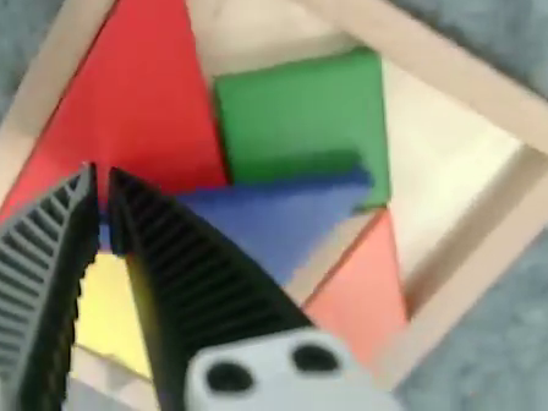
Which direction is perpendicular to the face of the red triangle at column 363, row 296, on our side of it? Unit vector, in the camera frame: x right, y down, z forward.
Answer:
[0.14, 0.47, -0.87]
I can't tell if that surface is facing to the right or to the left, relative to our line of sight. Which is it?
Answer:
To the right
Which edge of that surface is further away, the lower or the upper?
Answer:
The lower edge
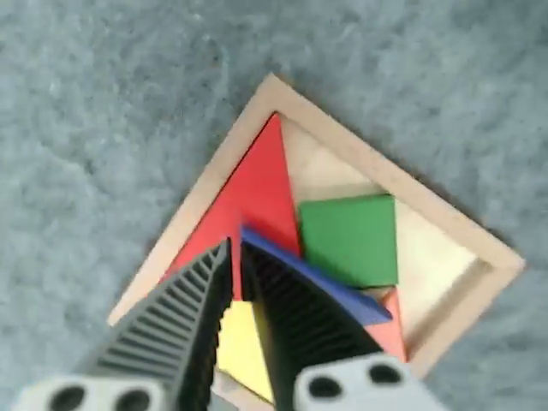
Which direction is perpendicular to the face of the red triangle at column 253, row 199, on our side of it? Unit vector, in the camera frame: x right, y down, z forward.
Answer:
[-0.09, 0.20, -0.98]
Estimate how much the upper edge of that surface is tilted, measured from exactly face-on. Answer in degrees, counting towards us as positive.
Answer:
11
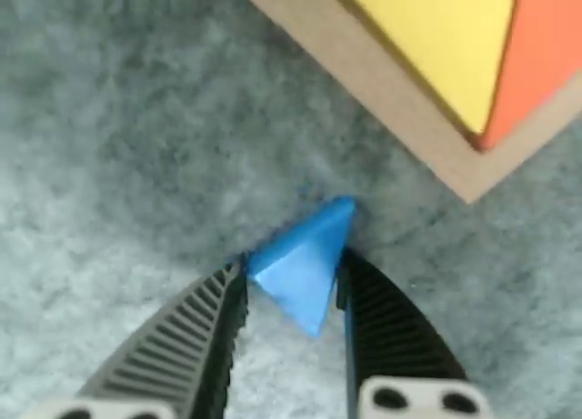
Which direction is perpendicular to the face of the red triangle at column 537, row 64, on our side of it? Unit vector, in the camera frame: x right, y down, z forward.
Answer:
[0.15, 0.55, -0.82]
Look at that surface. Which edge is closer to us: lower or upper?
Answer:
The upper edge
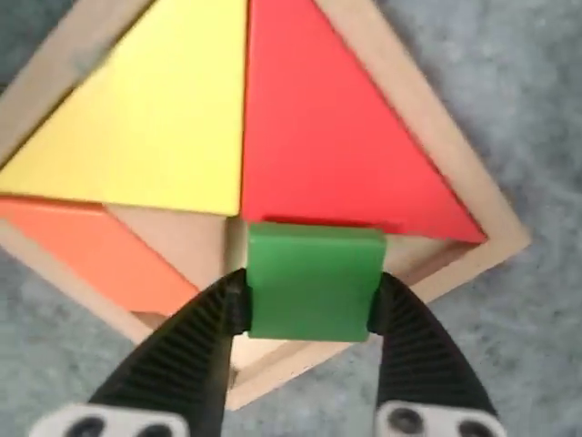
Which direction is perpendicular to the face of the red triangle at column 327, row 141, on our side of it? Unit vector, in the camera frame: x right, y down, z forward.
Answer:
[-0.03, 0.46, -0.89]
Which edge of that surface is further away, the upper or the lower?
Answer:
The lower edge
